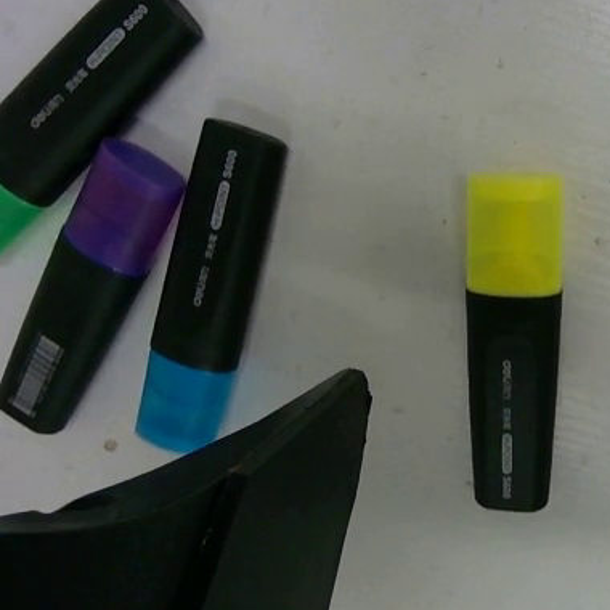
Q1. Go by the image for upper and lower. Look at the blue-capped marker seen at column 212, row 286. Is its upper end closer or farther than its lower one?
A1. Closer

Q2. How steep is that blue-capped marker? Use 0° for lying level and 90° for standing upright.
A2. 4°

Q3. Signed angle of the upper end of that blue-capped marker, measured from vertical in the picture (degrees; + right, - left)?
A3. 14

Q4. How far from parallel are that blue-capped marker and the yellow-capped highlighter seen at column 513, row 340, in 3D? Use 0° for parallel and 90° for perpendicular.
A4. 19°

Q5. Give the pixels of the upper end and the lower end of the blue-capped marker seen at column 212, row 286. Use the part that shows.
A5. column 253, row 129 and column 171, row 450

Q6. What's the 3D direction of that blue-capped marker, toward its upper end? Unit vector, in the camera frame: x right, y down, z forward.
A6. (0.26, -0.90, -0.35)

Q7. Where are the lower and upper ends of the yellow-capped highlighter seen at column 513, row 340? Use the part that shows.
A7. column 508, row 511 and column 519, row 175

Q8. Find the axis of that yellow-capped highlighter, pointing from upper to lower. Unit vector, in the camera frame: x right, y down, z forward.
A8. (0.07, 0.95, 0.31)

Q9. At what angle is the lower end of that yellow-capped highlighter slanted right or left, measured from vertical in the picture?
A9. 2° left

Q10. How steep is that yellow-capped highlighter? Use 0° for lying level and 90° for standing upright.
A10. 1°

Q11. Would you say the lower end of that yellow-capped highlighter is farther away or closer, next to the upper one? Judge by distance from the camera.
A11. Farther away

